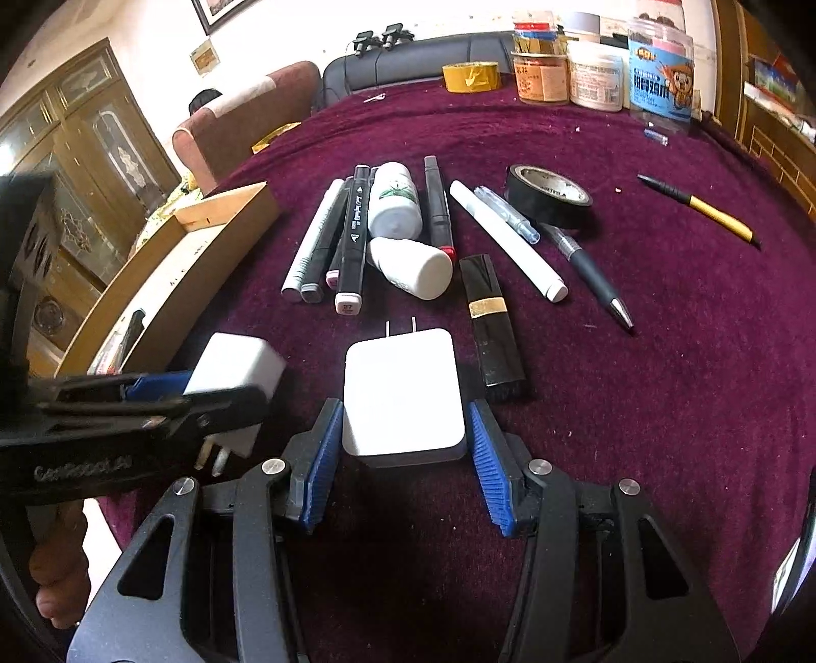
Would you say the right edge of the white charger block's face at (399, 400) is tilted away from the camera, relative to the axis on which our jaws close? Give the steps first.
Normal (right, down, forward): [-0.21, -0.57, -0.79]
Line between the fingertips: [1.00, 0.00, 0.01]
Result: No
